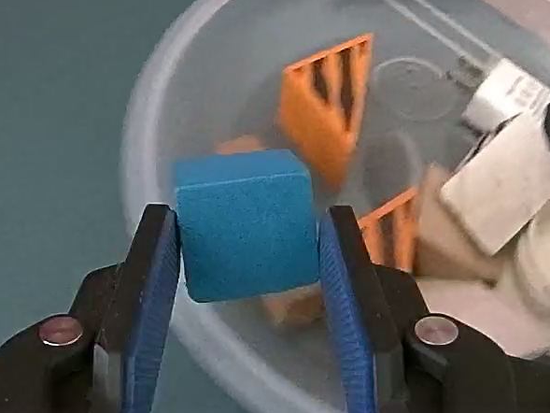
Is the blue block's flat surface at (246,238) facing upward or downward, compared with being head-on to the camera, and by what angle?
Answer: Down by 21°.
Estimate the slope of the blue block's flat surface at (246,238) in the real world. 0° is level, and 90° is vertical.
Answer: 48°.
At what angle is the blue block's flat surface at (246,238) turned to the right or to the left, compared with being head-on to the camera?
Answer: Right by 7°.
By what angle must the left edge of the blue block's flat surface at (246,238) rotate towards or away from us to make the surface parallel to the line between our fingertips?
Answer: Turn it away from us by 6°.
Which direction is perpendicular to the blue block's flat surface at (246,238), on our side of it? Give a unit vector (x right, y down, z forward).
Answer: [0.16, 0.31, -0.94]
